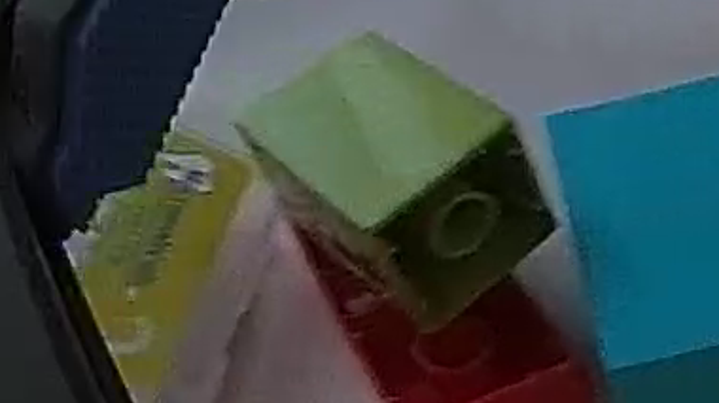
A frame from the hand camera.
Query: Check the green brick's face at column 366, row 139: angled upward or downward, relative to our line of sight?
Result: up
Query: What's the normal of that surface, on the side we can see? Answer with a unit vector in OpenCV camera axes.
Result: (-0.31, -0.63, -0.71)
